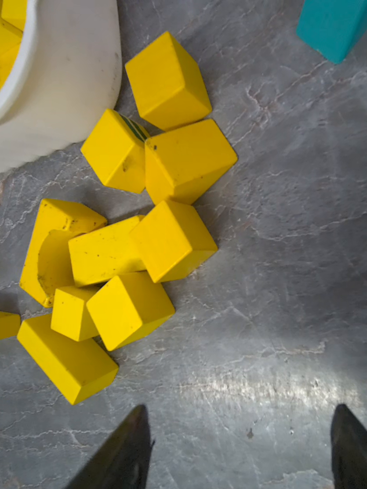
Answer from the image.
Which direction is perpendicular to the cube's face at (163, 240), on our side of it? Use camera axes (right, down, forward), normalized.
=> [-0.53, -0.01, -0.85]
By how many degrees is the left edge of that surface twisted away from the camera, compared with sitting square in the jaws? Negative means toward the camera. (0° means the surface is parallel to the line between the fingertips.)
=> 21
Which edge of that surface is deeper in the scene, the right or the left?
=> left
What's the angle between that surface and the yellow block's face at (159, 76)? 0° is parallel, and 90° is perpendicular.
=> 1 degree
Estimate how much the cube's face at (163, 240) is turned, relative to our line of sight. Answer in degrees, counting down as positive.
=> -1
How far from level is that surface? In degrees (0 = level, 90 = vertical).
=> 1 degree
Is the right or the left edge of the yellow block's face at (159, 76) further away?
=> left
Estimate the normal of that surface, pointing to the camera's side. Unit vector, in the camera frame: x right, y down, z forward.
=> [-0.52, 0.00, -0.85]
